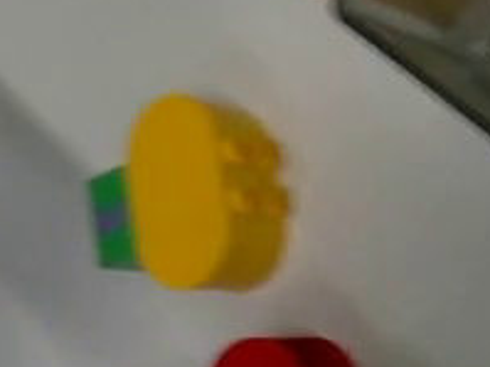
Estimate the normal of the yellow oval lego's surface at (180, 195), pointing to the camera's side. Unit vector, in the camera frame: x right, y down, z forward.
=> [-0.60, -0.12, -0.79]
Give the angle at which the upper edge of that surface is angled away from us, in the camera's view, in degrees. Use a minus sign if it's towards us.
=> 8
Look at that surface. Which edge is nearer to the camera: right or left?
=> right
